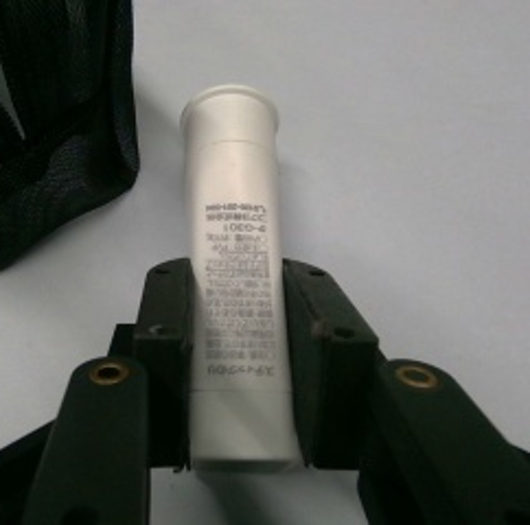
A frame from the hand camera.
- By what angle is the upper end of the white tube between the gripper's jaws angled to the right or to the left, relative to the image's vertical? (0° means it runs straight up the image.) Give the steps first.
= Ends: upper x=227, y=87; lower x=245, y=462
Result: to the left by 3 degrees
